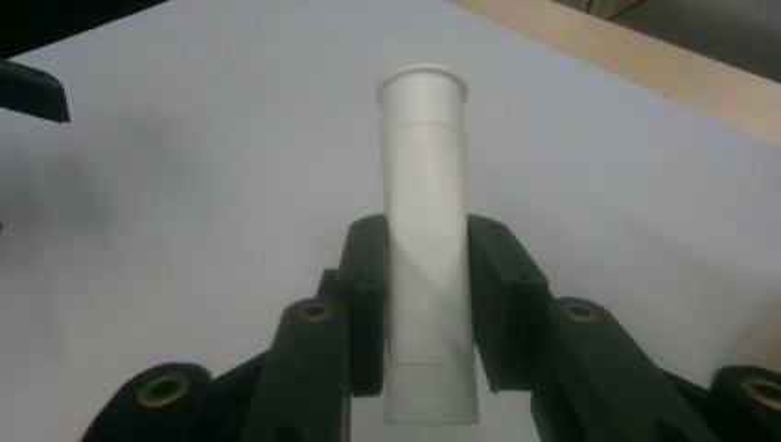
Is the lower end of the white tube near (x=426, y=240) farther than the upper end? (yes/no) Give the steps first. Ends: lower (x=434, y=423); upper (x=417, y=65)
Axis, upper to lower (right, down, forward): [0.02, 0.95, -0.30]
Result: no
